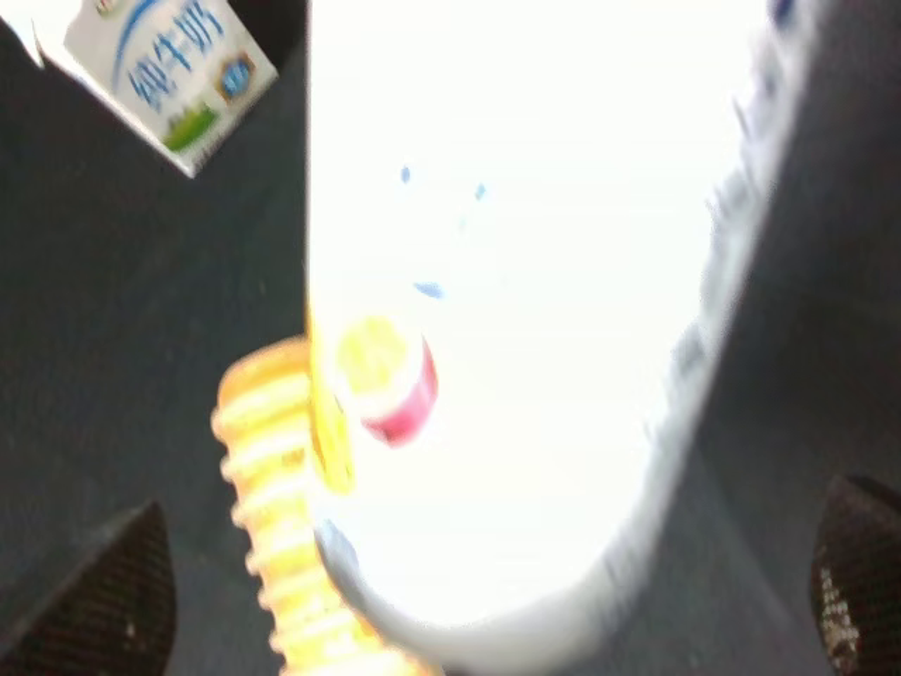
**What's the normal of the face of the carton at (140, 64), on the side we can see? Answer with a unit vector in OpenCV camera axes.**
(0.80, 0.48, -0.35)

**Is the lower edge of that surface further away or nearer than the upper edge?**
Further away.

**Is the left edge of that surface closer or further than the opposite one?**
Closer.

